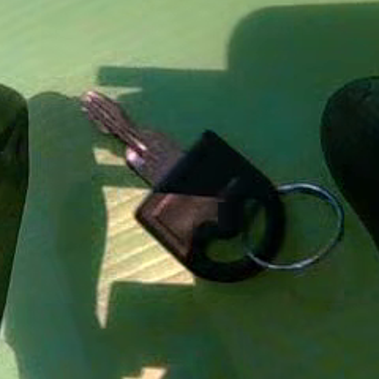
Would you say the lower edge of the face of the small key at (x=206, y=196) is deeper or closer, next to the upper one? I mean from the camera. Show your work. Normal (right, down, forward): [-0.13, -0.25, -0.96]
Result: Closer.
